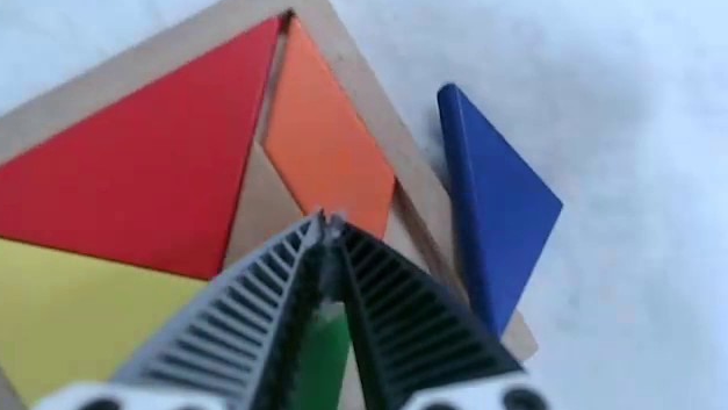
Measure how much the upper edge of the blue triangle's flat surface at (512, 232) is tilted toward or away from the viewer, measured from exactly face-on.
7° toward
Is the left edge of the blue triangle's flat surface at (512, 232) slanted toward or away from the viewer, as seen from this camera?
toward
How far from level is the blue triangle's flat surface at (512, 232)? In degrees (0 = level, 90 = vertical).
12°
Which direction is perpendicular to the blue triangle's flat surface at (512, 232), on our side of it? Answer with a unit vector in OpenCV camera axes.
[0.40, 0.06, -0.92]
